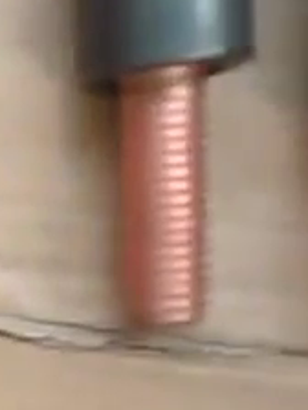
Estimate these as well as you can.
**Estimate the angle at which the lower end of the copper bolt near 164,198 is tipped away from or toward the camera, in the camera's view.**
1° away

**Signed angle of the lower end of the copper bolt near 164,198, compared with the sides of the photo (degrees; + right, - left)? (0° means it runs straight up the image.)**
-1

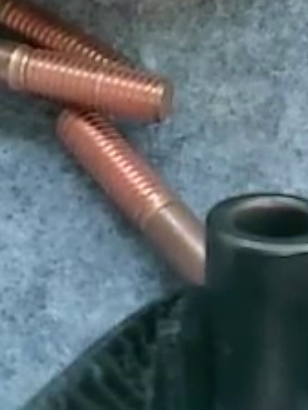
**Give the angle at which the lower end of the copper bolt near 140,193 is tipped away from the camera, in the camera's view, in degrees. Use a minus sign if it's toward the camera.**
-22

